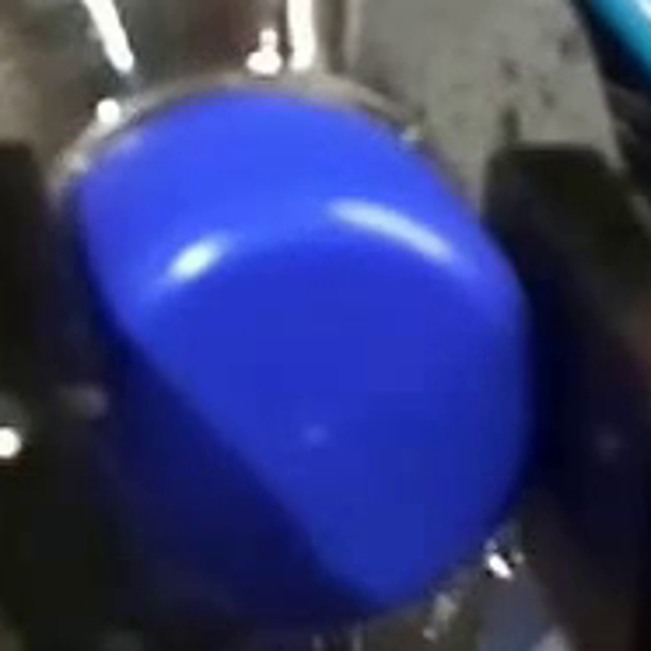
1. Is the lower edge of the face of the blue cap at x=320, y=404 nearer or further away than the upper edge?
further away
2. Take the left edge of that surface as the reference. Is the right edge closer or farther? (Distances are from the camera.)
farther
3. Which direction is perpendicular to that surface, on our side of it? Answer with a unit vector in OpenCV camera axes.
x=0.24, y=0.26, z=-0.93
